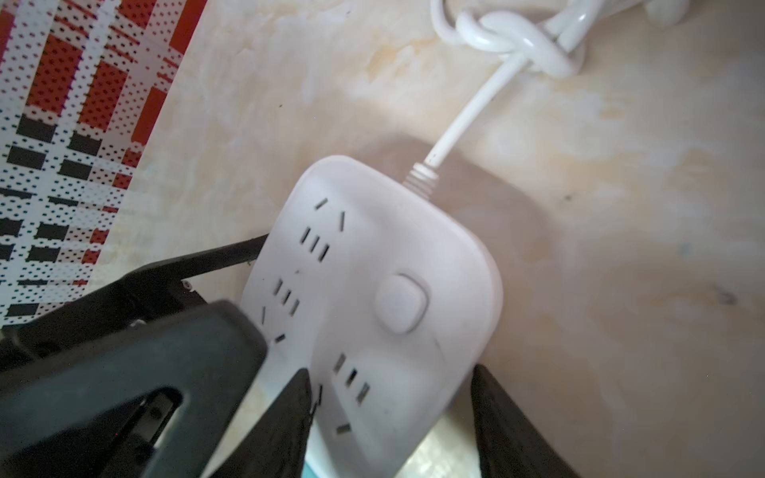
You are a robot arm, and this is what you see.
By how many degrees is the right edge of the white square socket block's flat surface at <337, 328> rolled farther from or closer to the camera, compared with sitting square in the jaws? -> 29 degrees closer to the camera
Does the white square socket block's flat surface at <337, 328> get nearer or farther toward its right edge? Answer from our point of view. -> Nearer
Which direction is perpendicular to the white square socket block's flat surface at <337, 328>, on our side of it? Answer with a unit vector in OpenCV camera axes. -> (-0.49, -0.14, -0.86)
